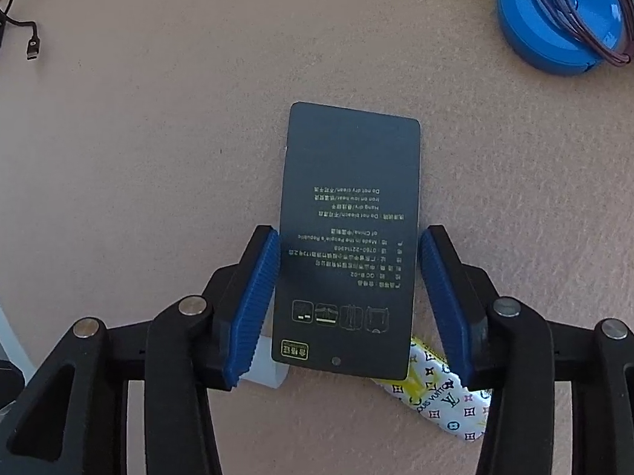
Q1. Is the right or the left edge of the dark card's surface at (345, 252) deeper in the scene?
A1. left

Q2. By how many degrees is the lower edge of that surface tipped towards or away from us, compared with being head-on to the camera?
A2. 2° away

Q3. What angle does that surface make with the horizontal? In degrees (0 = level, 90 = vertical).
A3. 7°

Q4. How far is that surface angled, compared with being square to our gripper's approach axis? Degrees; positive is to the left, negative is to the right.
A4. 12

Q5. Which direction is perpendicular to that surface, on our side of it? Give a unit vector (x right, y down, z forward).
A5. x=-0.27, y=0.00, z=-0.96

